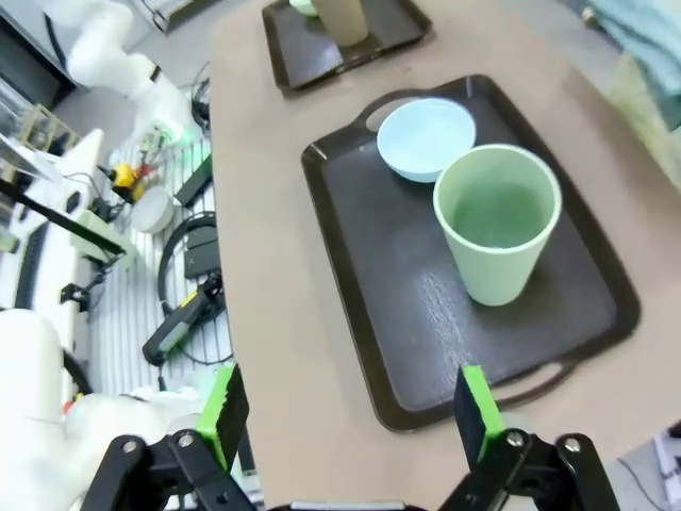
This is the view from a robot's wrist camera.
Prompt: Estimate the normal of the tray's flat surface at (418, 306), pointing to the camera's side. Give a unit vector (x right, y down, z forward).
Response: [-0.35, -0.38, -0.86]

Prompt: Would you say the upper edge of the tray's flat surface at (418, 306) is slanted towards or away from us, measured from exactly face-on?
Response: Away.

